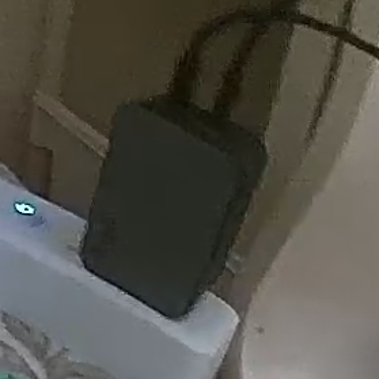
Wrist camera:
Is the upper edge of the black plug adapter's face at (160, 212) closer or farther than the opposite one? closer
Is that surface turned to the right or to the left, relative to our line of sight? to the left
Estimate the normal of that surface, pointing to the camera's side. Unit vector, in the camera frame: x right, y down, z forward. [-0.27, 0.26, -0.93]
